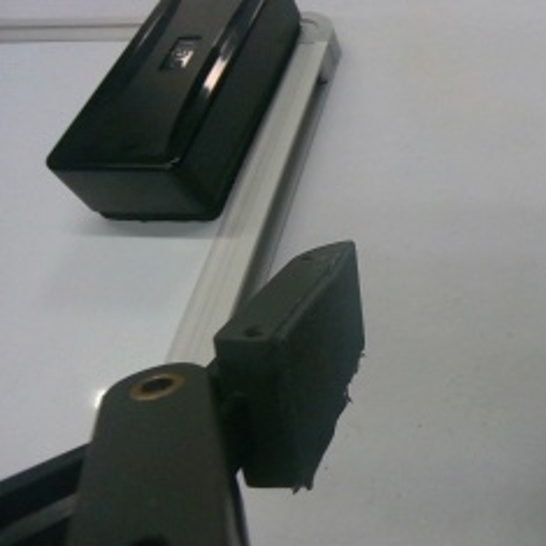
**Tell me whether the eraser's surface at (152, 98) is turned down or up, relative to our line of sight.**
up

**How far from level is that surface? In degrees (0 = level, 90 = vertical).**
2 degrees

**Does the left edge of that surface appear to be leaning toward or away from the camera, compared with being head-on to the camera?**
away

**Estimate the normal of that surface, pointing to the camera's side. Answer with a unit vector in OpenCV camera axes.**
(-0.38, -0.53, -0.76)

